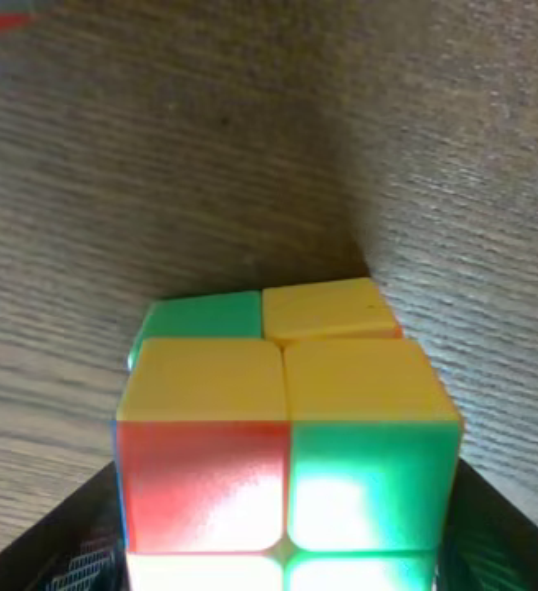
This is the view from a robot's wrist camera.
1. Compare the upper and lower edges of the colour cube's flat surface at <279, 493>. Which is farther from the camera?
lower
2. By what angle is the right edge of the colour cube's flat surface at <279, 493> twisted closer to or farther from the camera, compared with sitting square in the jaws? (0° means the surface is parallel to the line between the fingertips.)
2 deg farther
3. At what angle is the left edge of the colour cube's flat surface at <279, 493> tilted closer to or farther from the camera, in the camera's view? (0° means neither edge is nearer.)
3 deg closer
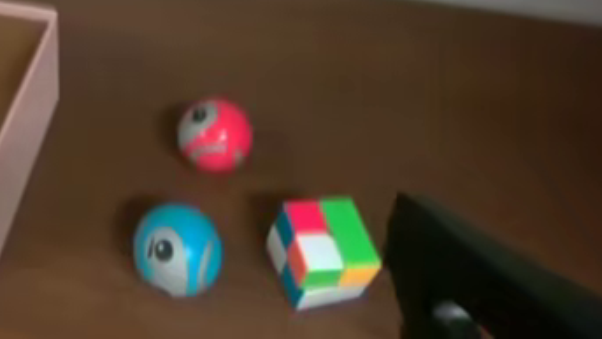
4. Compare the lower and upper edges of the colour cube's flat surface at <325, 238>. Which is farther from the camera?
upper
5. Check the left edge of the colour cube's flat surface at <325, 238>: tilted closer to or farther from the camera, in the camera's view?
closer
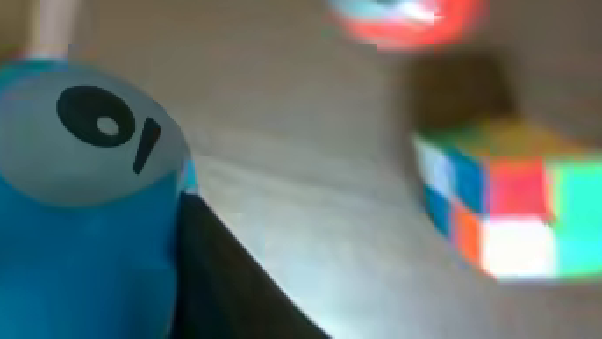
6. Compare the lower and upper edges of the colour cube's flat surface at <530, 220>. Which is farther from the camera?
lower
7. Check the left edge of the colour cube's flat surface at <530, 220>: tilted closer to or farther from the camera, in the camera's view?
closer
